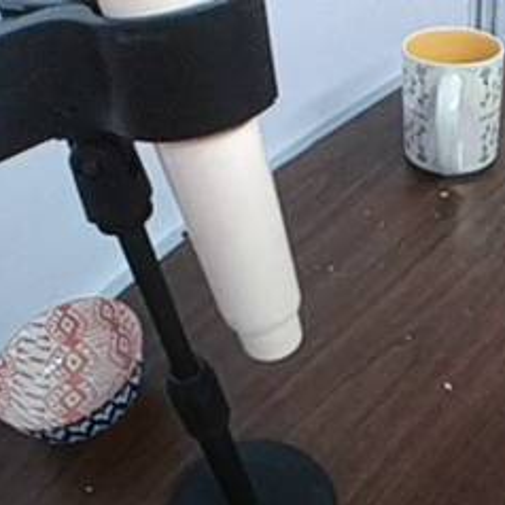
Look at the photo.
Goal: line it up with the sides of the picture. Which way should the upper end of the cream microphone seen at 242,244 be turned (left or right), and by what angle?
turn it 18 deg right

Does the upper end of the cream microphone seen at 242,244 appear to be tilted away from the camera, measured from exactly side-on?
nope

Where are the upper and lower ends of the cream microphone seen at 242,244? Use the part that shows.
205,128 and 280,359

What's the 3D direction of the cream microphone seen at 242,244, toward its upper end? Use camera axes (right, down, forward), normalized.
x=-0.24, y=-0.74, z=-0.63

